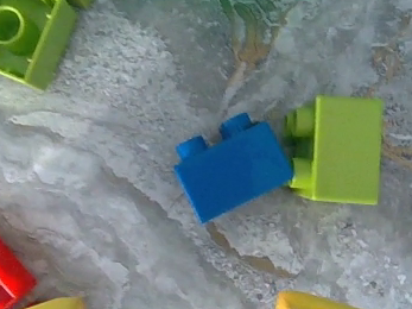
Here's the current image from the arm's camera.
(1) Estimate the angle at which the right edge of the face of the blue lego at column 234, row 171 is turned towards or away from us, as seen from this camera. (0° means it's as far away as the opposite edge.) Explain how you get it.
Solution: Normal (right, down, forward): [0.02, -0.02, -1.00]
Result: 4° away
